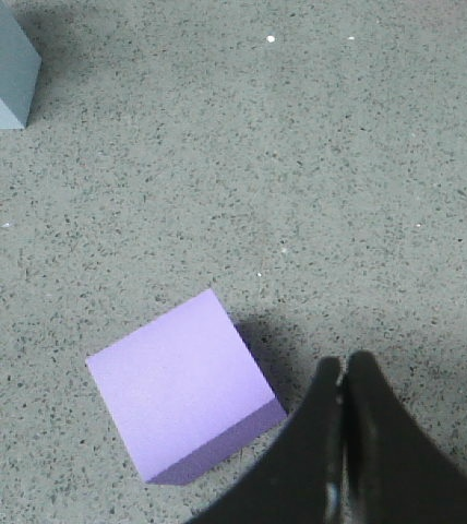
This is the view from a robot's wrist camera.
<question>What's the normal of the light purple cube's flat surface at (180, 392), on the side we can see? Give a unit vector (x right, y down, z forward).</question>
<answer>(-0.16, -0.38, -0.91)</answer>
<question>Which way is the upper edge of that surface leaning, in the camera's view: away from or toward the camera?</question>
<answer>Away</answer>
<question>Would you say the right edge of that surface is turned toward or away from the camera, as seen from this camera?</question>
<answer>Toward</answer>
